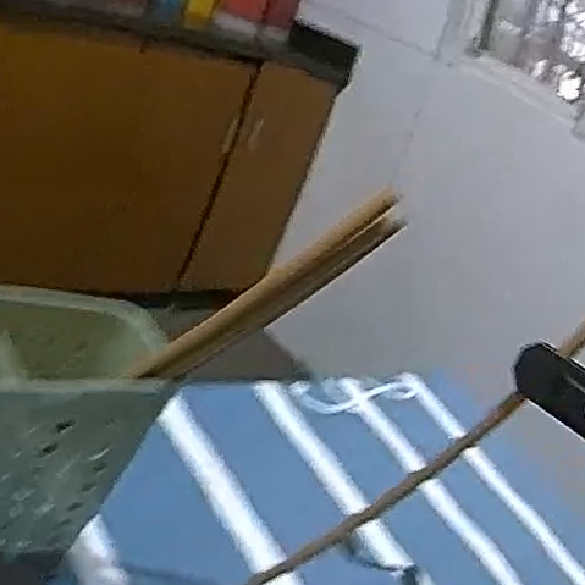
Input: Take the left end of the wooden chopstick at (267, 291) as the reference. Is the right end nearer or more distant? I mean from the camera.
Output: nearer
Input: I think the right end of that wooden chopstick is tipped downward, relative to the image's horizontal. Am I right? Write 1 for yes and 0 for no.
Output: 0
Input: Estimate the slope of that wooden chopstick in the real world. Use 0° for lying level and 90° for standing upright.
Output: 62 deg
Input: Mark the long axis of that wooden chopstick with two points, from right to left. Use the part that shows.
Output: (394, 193) and (131, 382)
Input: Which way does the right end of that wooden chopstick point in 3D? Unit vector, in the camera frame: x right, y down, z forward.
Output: x=0.81, y=-0.53, z=-0.27
